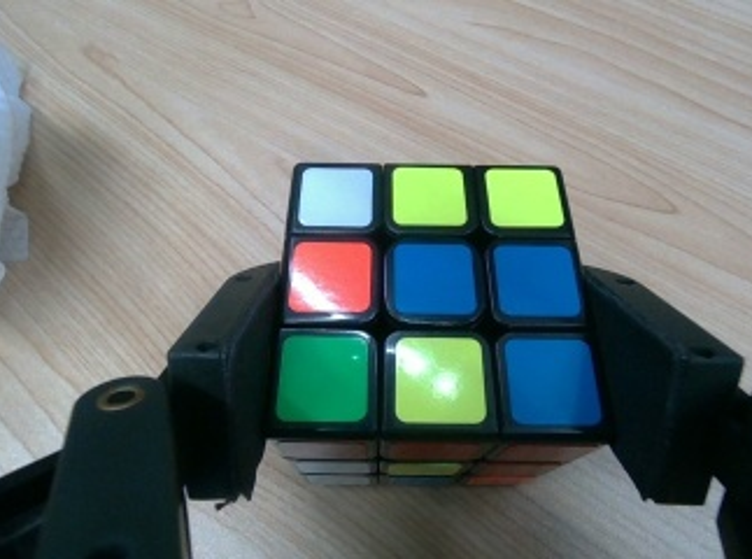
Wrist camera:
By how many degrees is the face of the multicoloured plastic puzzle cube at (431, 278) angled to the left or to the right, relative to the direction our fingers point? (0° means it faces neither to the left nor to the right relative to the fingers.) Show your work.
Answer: Normal (right, down, forward): x=-0.01, y=-0.42, z=-0.91
Fingers: x=0.00, y=-0.31, z=0.95
Result: 2 degrees to the left
